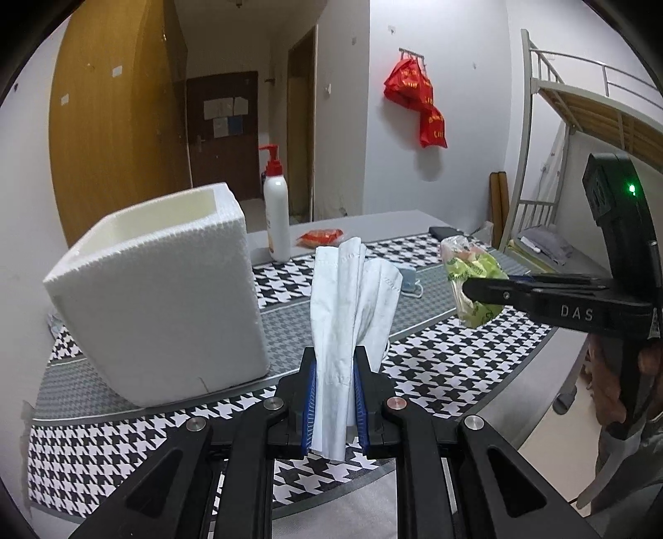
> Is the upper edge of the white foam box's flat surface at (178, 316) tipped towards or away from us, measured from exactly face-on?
Towards.
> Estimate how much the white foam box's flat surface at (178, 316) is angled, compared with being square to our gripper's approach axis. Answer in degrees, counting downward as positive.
19
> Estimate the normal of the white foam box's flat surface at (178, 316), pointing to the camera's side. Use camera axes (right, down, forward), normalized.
x=0.45, y=0.45, z=-0.77
